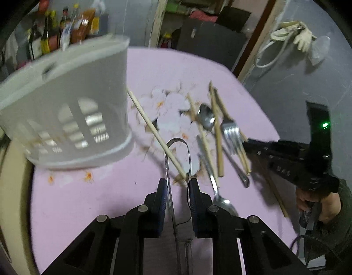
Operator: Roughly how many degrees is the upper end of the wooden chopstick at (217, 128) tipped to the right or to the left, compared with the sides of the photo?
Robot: Left by 7 degrees
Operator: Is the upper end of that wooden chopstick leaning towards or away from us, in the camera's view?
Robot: Away
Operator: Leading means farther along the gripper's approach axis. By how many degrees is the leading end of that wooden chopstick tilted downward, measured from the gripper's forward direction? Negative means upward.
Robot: -44
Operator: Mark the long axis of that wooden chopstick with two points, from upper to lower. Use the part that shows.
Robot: (210, 81) and (221, 177)
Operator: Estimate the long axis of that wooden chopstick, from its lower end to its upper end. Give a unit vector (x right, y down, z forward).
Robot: x=0.10, y=-0.81, z=0.58
